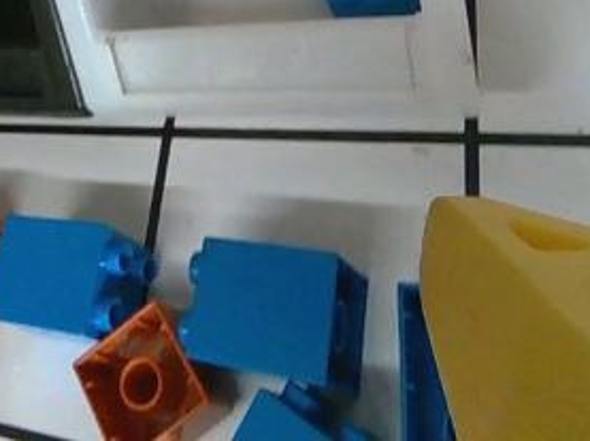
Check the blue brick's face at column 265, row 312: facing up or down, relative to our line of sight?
up
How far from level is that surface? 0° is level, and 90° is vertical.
2 deg
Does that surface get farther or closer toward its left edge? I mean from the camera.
farther
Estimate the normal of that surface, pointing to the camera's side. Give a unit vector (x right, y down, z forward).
(-0.32, -0.26, -0.91)
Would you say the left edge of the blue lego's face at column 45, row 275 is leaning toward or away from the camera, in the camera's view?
away
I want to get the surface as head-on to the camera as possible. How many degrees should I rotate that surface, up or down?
turn it down by 14 deg
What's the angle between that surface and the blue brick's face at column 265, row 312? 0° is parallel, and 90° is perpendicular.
2 deg
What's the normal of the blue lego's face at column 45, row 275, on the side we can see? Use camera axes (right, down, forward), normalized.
(-0.30, -0.24, -0.92)
